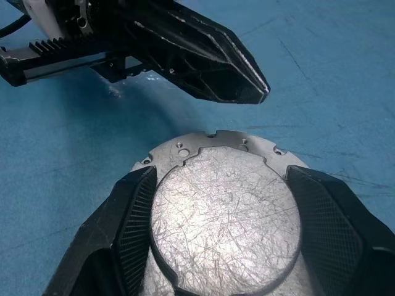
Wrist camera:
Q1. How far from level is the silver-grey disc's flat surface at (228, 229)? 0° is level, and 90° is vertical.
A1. 6°

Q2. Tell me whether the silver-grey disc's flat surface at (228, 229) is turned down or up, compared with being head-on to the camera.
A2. up

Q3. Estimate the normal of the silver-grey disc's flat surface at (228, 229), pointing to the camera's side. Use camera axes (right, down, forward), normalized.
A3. (0.01, -0.64, -0.77)

